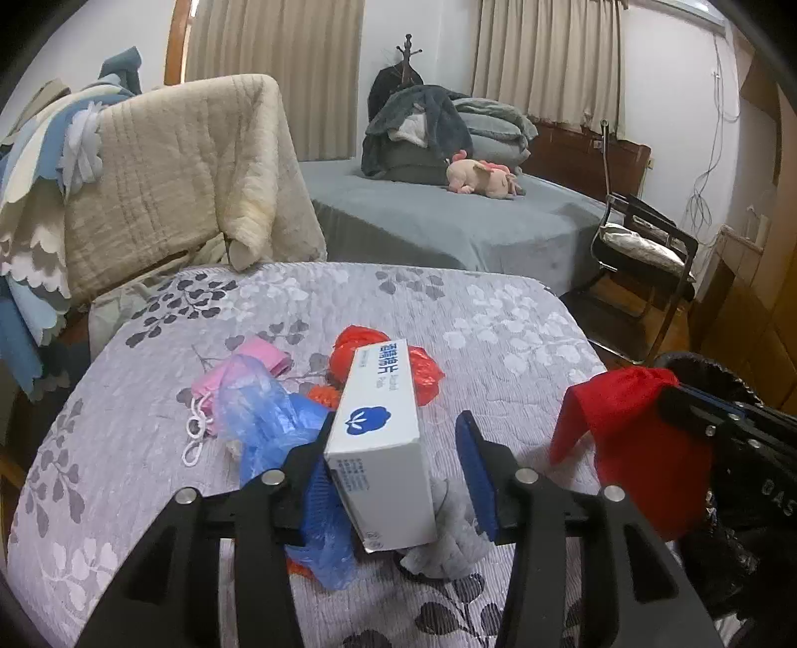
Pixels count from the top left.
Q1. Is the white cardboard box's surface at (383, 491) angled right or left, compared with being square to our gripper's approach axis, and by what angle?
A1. Right by 2°.

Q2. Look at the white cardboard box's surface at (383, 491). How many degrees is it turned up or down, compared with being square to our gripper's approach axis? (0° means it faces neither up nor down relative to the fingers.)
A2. Down by 1°.

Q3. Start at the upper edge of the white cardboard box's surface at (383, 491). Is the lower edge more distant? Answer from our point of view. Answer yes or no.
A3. Yes.

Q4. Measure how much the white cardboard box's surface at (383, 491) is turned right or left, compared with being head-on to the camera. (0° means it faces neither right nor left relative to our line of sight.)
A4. Right by 1°.

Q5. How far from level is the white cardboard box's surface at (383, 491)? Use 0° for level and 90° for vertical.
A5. 66°.

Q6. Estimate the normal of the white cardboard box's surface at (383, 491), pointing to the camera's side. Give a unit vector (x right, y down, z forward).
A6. [0.05, 0.23, -0.97]

